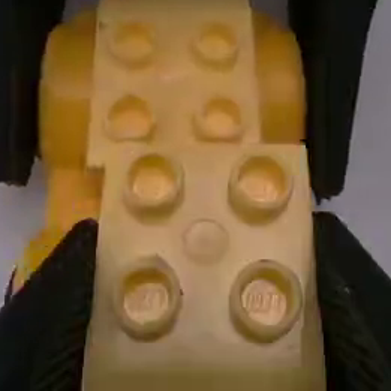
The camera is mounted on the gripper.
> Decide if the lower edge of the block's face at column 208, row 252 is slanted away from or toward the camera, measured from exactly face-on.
toward
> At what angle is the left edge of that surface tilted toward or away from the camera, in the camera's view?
0°
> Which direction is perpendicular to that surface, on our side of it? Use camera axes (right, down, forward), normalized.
[-0.01, -0.28, -0.96]
